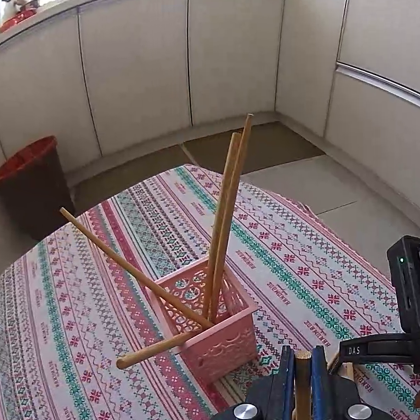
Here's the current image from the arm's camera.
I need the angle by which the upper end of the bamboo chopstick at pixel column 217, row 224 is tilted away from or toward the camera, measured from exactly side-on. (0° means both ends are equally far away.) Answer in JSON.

{"direction": "toward", "degrees": 8}

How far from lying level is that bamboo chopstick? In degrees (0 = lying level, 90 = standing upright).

52 degrees

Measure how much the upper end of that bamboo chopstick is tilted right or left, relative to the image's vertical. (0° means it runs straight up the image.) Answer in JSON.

{"direction": "right", "degrees": 10}

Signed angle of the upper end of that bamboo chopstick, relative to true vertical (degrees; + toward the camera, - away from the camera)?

-34

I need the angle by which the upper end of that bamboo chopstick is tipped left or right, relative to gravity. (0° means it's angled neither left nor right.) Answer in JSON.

{"direction": "right", "degrees": 21}

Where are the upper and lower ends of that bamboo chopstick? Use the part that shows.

column 237, row 132 and column 205, row 317

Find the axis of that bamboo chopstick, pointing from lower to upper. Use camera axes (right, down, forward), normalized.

x=0.16, y=-0.98, z=-0.08

